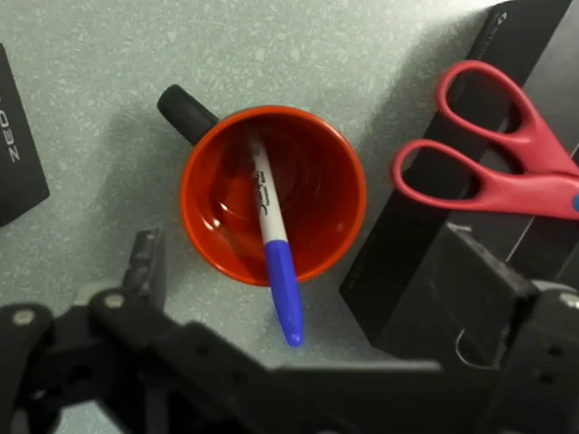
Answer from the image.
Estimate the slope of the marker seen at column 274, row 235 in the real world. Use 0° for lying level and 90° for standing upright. 47°.
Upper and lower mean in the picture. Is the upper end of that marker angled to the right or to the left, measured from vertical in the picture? Left.
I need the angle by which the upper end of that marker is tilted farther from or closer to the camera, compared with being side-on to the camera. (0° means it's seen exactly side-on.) 31° farther.
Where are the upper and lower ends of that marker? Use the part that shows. column 254, row 129 and column 294, row 346
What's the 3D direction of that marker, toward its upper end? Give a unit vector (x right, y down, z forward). [-0.17, -0.84, 0.52]
